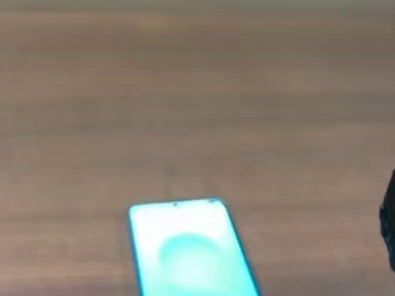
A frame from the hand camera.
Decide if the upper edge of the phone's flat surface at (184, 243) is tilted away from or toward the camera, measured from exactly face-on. Away from the camera
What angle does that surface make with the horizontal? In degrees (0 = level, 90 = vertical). 1 deg
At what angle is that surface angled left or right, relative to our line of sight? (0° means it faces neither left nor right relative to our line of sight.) Right by 6 deg
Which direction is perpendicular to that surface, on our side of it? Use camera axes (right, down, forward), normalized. x=0.09, y=-0.76, z=-0.64
